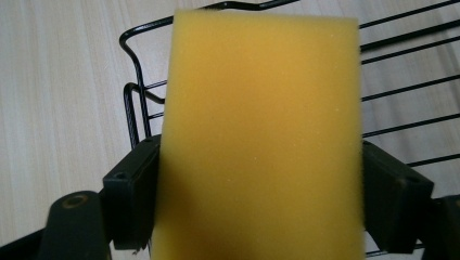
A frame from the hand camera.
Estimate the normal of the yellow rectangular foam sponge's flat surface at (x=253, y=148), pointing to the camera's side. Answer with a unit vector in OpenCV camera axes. x=0.00, y=-0.11, z=-0.99
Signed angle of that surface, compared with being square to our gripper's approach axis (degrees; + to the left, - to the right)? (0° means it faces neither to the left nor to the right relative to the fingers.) 1
